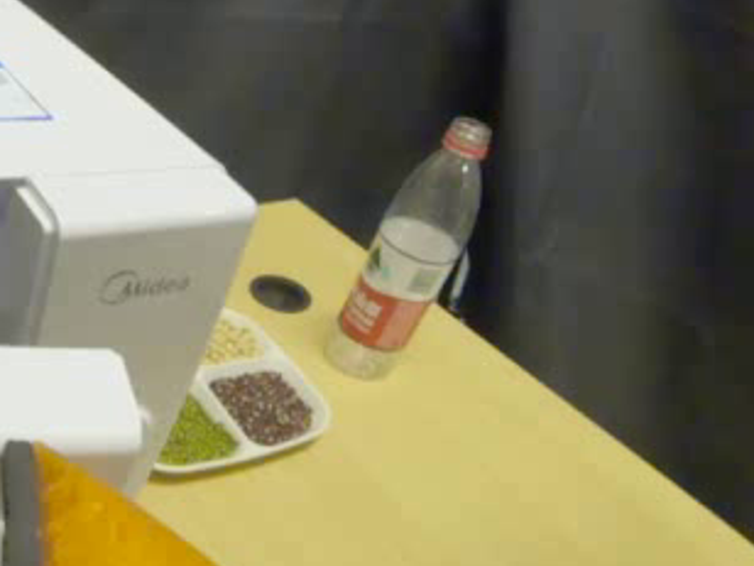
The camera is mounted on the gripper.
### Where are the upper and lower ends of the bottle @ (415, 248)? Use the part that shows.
(471, 118) and (348, 373)

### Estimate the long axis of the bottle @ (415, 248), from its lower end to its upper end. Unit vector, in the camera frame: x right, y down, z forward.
x=0.38, y=-0.85, z=-0.36

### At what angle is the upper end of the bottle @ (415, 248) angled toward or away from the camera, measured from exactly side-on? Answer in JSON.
{"direction": "toward", "degrees": 18}

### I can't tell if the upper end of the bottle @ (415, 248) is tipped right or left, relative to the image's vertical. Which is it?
right

